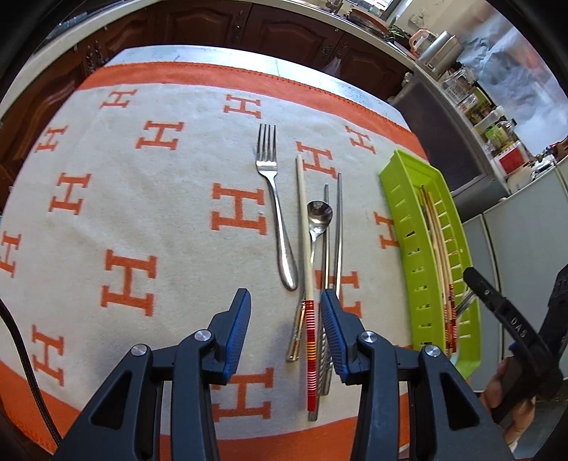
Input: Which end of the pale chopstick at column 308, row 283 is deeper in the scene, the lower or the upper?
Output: upper
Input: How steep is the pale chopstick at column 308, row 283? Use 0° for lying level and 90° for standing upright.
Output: 4 deg
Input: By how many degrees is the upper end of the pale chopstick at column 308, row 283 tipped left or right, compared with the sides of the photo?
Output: 3 deg left
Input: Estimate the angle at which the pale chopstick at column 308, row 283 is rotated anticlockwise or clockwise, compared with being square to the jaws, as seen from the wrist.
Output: 1 deg anticlockwise
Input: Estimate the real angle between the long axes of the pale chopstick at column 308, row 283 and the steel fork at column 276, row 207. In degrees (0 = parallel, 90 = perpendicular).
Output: 12 deg
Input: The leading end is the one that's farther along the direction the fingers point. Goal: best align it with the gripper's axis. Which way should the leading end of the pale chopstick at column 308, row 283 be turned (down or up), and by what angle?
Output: turn it 50 deg down
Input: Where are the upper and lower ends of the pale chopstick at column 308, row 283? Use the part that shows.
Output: column 298, row 154 and column 312, row 411
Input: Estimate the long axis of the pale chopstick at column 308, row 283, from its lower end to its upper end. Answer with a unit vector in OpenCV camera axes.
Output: (-0.02, -0.89, 0.46)
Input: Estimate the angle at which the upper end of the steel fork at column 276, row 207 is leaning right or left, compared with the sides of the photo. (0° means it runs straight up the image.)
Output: 11 deg left
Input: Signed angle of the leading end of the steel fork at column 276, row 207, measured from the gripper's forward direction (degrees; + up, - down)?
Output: 56
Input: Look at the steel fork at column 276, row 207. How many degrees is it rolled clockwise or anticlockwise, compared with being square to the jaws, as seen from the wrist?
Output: 13 deg anticlockwise
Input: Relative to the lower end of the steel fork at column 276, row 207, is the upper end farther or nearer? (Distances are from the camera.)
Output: farther
